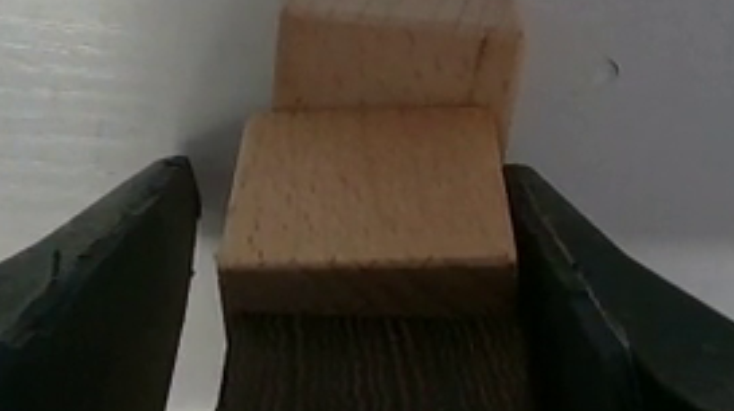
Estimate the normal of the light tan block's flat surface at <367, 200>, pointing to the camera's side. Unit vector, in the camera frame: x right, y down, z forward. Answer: x=-0.03, y=-0.80, z=-0.60
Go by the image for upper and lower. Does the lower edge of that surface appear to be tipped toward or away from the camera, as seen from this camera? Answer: Toward
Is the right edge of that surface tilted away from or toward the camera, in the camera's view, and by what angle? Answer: Toward by 3°
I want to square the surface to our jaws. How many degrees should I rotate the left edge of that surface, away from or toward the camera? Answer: Turn it toward the camera by 1°
